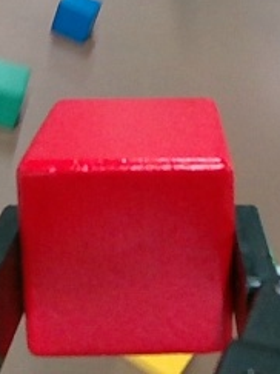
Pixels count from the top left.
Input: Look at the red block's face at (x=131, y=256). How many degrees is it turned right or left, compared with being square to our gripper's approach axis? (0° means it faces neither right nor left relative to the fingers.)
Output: 1° right.
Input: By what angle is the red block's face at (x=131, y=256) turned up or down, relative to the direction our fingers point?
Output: 2° down.
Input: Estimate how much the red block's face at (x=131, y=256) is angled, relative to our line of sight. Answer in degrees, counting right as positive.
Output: -2
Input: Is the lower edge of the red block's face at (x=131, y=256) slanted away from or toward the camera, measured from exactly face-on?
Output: Away.
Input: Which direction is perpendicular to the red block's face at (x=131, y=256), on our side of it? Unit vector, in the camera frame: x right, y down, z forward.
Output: (-0.02, 0.40, -0.92)
